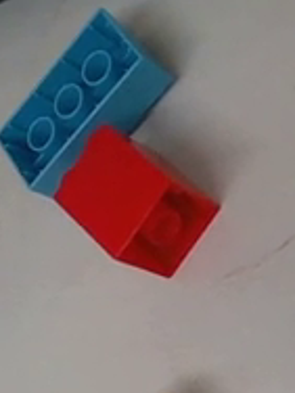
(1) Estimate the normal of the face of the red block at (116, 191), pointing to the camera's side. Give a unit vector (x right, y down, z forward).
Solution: x=-0.59, y=-0.28, z=-0.76
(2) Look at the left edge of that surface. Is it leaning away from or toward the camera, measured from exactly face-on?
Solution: away
